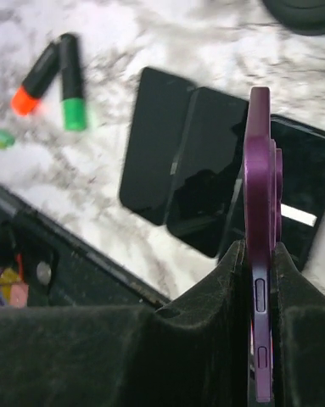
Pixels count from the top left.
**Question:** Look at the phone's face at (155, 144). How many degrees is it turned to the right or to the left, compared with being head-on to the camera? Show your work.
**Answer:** Normal (right, down, forward): x=-0.72, y=0.11, z=-0.69
Result: 47 degrees to the left

